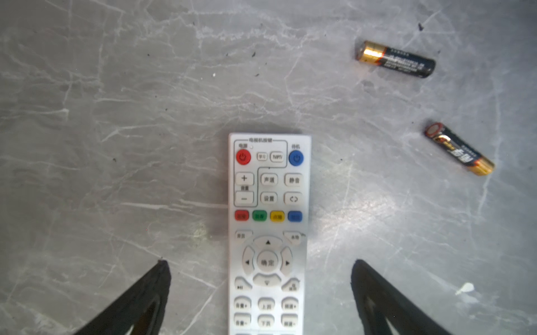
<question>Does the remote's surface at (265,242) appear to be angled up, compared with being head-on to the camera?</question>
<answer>No</answer>
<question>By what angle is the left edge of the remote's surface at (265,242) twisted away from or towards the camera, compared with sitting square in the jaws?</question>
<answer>1° away</answer>
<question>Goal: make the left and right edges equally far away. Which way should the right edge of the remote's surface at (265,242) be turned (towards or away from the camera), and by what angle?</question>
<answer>0°</answer>
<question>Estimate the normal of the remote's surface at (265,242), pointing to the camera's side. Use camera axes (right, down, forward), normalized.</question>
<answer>(0.03, 0.14, -0.99)</answer>
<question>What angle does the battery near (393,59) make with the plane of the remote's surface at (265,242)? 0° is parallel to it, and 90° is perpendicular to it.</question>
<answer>2°</answer>
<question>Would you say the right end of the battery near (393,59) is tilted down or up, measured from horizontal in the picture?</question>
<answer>Down</answer>
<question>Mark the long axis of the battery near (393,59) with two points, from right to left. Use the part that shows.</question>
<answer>(433,70) and (358,49)</answer>
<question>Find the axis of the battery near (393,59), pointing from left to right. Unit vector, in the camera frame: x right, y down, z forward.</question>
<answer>(0.96, 0.27, 0.02)</answer>
